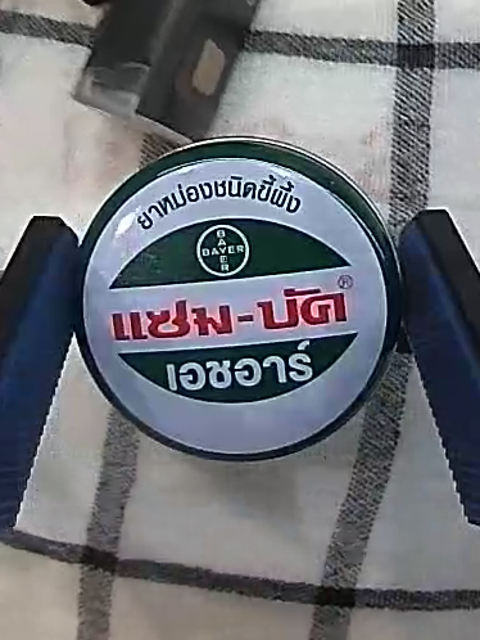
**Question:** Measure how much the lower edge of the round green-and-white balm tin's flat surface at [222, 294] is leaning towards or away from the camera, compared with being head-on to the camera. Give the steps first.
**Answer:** Normal (right, down, forward): [-0.10, 0.19, -0.98]
Result: Away by 9°.

